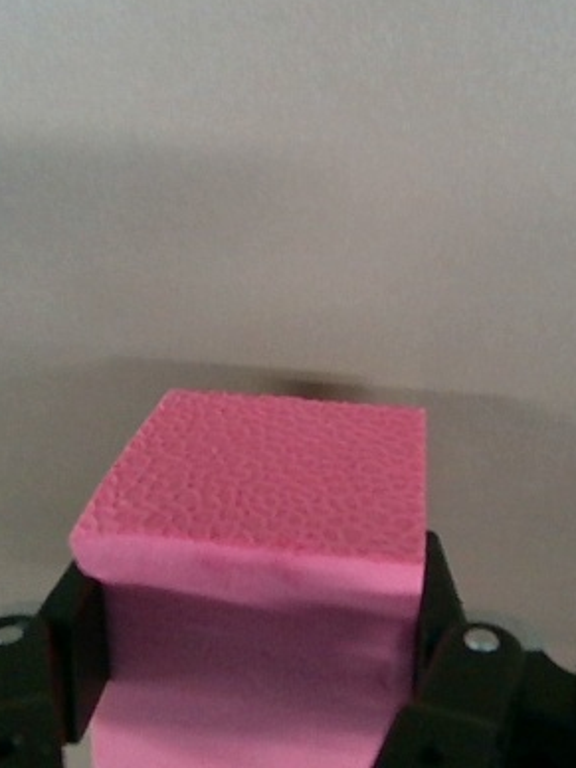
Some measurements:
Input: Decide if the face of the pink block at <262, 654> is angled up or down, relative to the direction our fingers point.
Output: Down
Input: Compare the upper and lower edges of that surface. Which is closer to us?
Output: The upper edge
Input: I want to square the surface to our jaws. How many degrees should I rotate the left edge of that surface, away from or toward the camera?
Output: Turn it toward the camera by 7°
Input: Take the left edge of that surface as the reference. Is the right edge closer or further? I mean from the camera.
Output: Closer
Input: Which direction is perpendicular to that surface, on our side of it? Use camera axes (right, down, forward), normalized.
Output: (-0.15, 0.40, -0.91)
